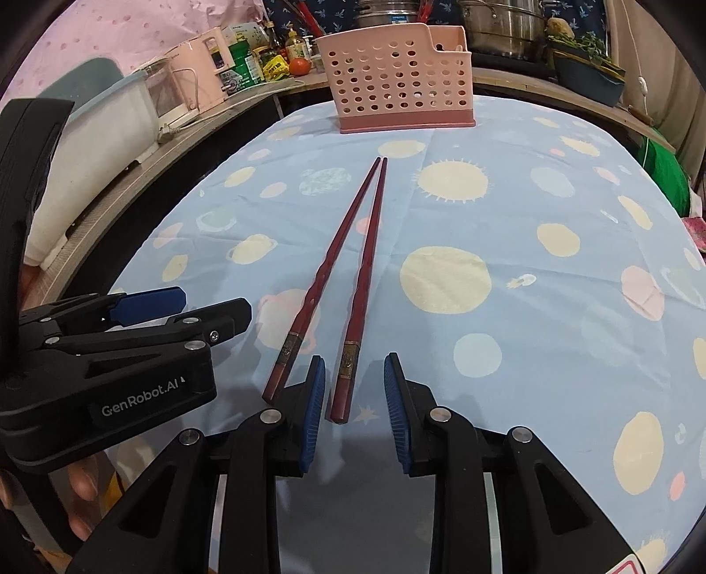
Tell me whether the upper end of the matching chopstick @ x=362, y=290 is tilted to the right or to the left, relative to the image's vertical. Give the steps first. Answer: Ends: upper x=385, y=157; lower x=337, y=423
Result: Right.
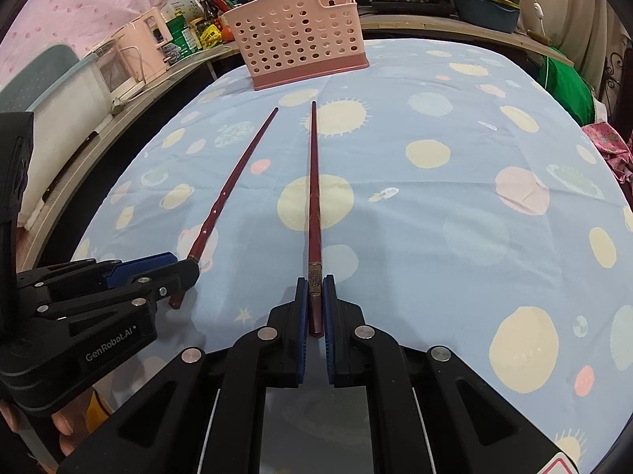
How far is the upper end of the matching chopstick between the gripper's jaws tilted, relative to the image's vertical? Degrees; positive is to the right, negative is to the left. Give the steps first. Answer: Ends: upper x=313, y=101; lower x=316, y=337
Result: -1
